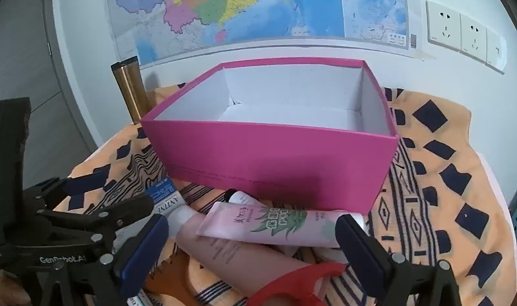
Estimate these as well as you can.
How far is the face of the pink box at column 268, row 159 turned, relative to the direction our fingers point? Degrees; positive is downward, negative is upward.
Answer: 30
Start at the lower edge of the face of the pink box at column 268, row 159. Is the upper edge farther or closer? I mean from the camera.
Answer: closer
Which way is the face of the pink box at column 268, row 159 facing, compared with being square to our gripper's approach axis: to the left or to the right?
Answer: left
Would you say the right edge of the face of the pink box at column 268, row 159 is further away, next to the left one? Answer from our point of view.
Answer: no
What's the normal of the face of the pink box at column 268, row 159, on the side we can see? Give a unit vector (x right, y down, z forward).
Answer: x=-0.35, y=0.63, z=-0.69
